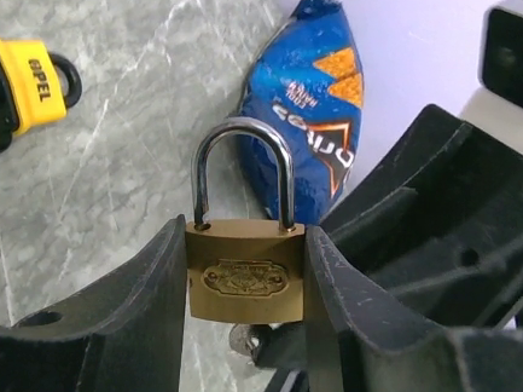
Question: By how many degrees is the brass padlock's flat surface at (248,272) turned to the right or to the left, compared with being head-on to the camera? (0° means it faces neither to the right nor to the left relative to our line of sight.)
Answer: 6° to the left

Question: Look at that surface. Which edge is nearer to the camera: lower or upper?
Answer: the upper edge

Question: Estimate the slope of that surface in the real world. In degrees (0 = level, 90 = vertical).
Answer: 69°

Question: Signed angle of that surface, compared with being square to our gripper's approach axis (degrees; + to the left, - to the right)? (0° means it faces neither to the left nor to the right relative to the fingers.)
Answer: 2

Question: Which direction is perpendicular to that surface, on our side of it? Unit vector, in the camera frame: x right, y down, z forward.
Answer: (-0.06, 0.36, -0.93)

